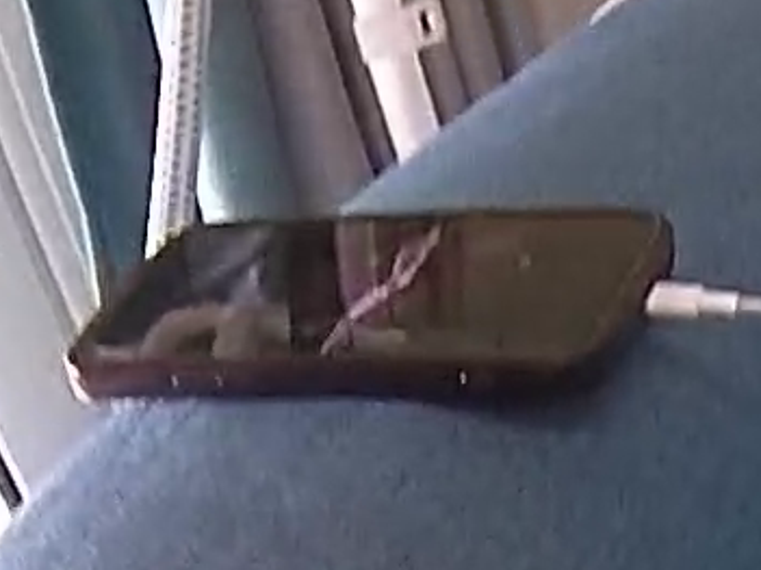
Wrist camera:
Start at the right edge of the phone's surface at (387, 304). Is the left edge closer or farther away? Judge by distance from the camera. Farther away.
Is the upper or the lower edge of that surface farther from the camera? The upper edge.
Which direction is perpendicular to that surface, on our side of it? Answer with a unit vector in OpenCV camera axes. (-0.23, -0.85, -0.48)
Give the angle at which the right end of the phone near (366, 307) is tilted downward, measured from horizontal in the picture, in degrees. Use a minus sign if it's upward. 0
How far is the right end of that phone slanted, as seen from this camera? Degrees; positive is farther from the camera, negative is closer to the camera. -28
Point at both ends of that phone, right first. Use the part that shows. (668, 312) and (67, 317)
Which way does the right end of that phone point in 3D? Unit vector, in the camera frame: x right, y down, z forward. (0.89, 0.02, -0.45)
